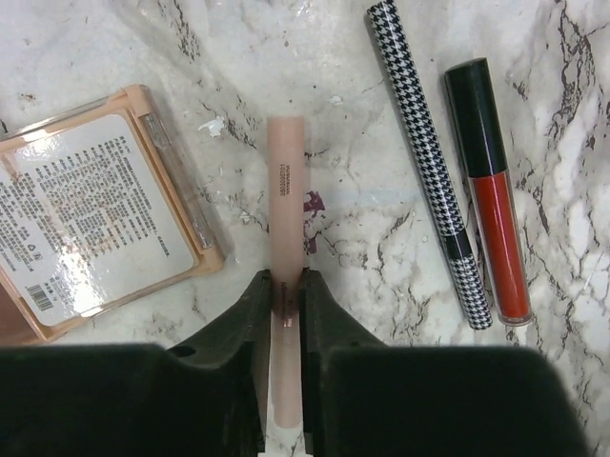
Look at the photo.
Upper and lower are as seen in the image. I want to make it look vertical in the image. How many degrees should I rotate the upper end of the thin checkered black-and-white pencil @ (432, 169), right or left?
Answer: turn it 18 degrees right
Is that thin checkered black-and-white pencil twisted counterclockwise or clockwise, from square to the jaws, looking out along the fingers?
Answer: counterclockwise
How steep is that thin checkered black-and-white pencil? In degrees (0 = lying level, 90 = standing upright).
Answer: 1 degree
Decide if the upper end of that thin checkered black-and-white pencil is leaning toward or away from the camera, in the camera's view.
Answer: toward the camera
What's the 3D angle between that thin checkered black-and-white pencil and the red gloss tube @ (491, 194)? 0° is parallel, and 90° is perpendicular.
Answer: 3 degrees
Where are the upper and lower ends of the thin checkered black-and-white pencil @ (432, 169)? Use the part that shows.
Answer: (379, 3) and (482, 329)
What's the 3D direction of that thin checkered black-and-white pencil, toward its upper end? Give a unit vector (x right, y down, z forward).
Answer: (-0.39, -0.88, -0.26)
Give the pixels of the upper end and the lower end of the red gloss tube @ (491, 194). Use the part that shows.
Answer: (462, 63) and (519, 325)
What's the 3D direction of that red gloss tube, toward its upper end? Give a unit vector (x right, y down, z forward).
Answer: (-0.34, -0.90, -0.27)
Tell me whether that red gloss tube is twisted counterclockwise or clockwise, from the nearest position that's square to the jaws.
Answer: counterclockwise
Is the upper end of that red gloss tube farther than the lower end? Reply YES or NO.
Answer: NO
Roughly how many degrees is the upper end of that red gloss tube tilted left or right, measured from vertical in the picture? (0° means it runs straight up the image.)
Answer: 12 degrees left
